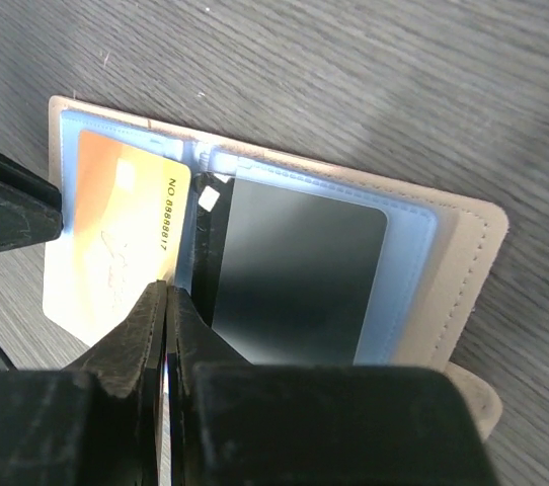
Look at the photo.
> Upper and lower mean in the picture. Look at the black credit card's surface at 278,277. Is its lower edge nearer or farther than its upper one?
farther
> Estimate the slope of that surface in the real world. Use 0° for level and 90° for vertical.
3°
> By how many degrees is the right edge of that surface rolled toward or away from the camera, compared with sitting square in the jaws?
38° toward the camera
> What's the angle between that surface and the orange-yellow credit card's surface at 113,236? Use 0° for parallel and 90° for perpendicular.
3°
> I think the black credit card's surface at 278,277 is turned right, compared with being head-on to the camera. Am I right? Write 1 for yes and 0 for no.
0
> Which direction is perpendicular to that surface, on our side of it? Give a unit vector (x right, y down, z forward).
x=-0.43, y=0.20, z=-0.88
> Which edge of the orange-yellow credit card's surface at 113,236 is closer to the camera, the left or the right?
the right edge
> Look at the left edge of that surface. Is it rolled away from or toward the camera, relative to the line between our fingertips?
away from the camera
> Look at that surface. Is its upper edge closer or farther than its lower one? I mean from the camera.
closer
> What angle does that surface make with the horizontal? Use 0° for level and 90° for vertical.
1°
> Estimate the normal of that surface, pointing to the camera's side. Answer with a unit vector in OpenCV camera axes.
x=-0.47, y=0.23, z=-0.85
